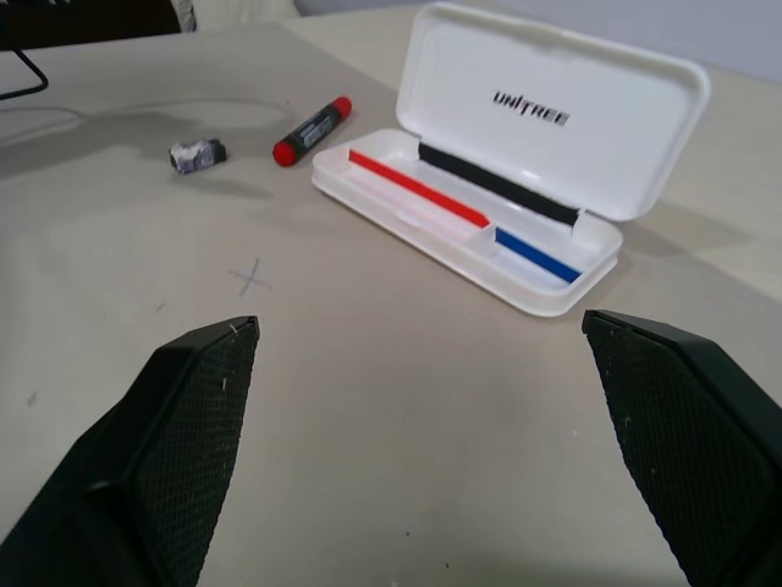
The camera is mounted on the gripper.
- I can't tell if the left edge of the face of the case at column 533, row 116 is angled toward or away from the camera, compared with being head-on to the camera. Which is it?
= away from the camera
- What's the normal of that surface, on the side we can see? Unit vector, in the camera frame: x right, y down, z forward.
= [-0.67, 0.26, -0.69]
